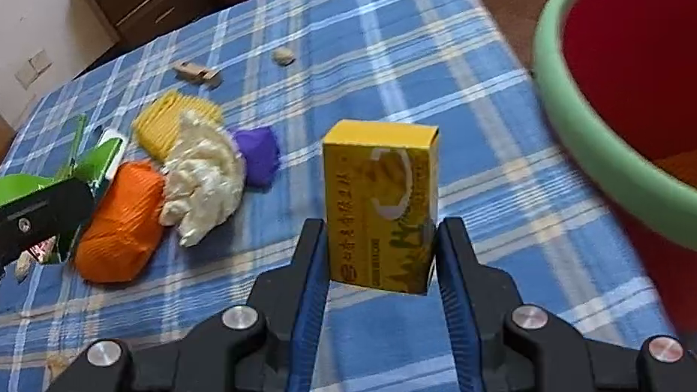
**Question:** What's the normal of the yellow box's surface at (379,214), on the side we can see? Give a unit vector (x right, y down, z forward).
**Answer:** x=-0.28, y=0.37, z=-0.89

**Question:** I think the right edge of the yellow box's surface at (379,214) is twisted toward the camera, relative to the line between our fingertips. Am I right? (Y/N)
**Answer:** Y

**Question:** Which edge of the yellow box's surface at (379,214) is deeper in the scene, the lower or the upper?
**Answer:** the lower edge

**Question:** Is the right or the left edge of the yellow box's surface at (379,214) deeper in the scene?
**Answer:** the left edge

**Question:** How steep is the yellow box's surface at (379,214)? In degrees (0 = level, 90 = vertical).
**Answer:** 58 degrees

